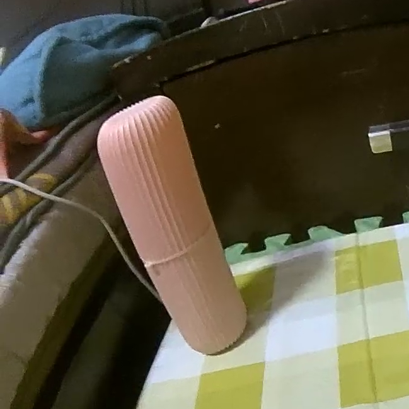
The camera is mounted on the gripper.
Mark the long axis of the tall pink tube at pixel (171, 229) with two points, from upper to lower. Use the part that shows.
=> (129, 106) and (228, 348)
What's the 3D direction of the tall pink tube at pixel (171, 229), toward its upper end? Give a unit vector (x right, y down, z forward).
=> x=-0.35, y=-0.86, z=-0.38
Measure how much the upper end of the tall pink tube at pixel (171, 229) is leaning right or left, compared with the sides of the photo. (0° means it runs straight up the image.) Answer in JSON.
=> {"direction": "left", "degrees": 22}
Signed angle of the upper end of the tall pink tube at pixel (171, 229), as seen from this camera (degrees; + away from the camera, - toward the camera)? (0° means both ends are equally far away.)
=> -25
